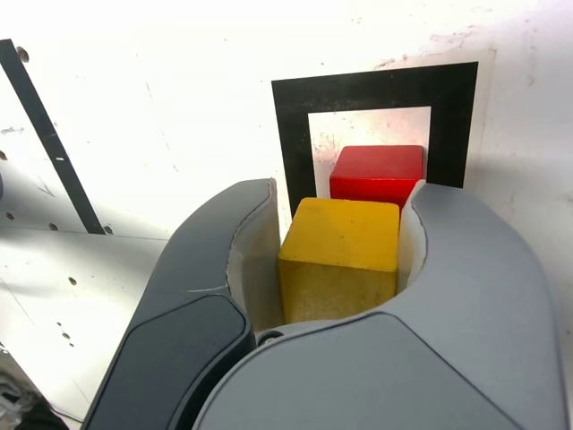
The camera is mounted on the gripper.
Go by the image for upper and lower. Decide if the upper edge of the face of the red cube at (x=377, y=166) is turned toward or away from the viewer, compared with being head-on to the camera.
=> Away
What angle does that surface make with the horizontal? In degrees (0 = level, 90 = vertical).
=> 88°
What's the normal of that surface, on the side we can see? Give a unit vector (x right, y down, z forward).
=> [-0.14, -0.84, -0.53]
